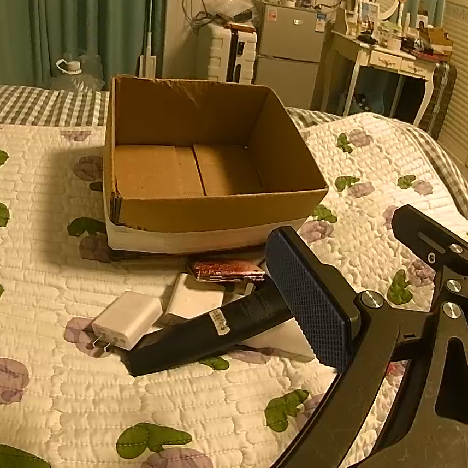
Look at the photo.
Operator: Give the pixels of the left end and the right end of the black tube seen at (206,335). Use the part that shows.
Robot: (124,365) and (284,297)
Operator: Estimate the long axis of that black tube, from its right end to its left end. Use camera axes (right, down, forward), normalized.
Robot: [-0.88, 0.40, -0.25]
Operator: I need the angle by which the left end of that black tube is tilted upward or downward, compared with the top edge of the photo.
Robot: 23 degrees down.
